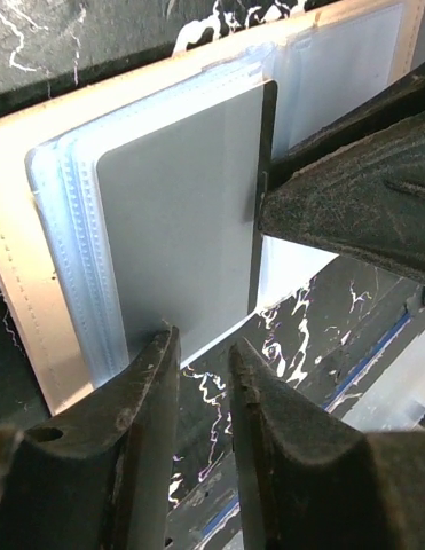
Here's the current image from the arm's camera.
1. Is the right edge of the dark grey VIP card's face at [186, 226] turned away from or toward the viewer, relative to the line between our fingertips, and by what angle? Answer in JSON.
{"direction": "away", "degrees": 41}
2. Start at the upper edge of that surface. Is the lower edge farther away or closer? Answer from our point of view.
farther away
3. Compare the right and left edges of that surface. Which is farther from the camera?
right
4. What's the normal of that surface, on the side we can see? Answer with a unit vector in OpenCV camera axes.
(0.67, 0.48, -0.57)
